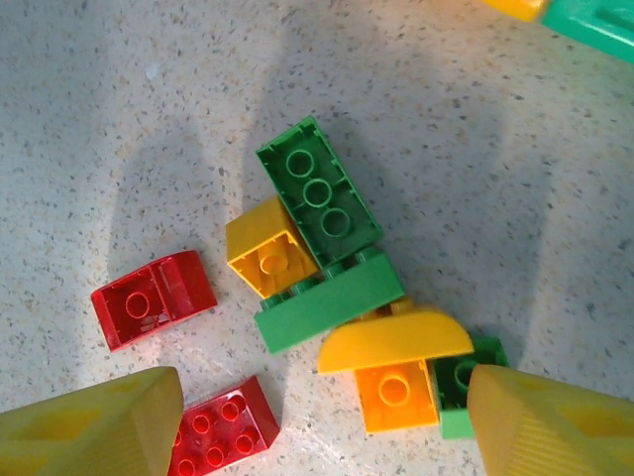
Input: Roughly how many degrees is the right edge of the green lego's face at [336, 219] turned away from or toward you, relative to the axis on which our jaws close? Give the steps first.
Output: Normal (right, down, forward): [-0.16, -0.11, -0.98]
Line between the fingertips: [1.00, -0.01, -0.01]
Result: Toward by 9 degrees
